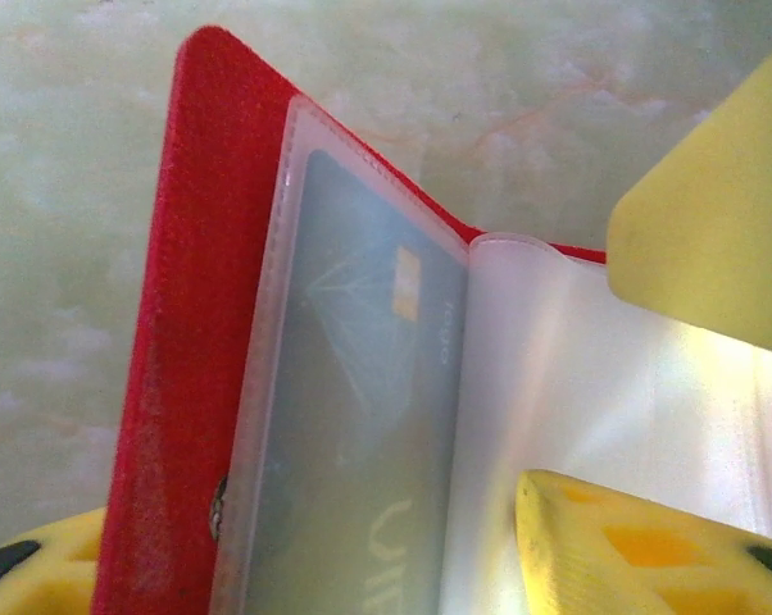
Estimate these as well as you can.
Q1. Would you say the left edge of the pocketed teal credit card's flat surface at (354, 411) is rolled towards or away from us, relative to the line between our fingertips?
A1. Towards

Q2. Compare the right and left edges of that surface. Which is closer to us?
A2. Left

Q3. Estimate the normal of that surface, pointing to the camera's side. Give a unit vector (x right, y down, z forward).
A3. x=0.79, y=-0.06, z=-0.61

